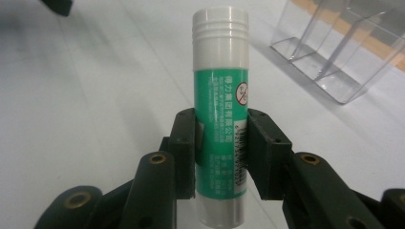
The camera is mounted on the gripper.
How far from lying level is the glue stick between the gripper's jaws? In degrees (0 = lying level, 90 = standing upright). 43 degrees
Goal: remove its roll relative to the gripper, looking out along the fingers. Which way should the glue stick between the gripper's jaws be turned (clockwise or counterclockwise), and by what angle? 0 degrees
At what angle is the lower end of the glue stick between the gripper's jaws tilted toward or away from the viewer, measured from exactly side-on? 8 degrees away from the viewer
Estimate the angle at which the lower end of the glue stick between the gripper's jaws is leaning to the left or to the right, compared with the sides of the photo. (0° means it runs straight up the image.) 1 degree to the left
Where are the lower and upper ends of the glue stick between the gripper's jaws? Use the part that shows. (x=218, y=227) and (x=220, y=6)
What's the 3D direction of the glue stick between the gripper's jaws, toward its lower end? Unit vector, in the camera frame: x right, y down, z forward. x=0.00, y=1.00, z=0.09
